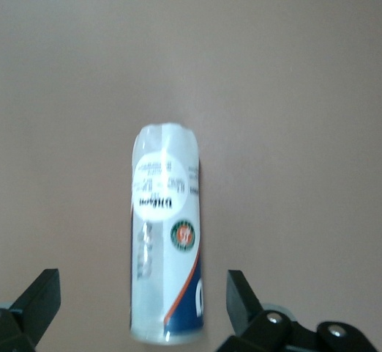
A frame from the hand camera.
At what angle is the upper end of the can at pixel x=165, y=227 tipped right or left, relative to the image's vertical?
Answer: 0°
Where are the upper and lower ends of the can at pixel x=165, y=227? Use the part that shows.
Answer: x=166, y=123 and x=164, y=344
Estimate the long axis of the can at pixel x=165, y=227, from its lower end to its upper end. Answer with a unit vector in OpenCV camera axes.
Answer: (-0.01, -0.98, 0.21)
